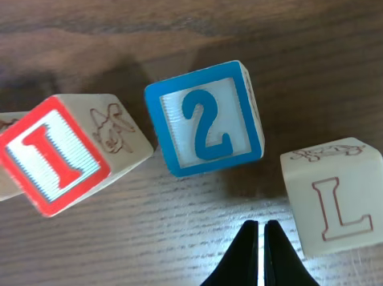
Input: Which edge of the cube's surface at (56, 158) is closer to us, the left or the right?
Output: Right
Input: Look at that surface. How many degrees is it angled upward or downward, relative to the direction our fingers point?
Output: Up by 16°
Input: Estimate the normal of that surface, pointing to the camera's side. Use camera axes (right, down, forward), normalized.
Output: (-0.29, 0.18, -0.94)
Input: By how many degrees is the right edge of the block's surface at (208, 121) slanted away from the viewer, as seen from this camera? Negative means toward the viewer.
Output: -13
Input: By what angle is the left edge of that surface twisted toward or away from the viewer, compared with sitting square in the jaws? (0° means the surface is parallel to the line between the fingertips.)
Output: Away by 2°
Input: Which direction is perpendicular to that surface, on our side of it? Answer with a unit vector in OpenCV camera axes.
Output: (-0.28, 0.17, -0.94)
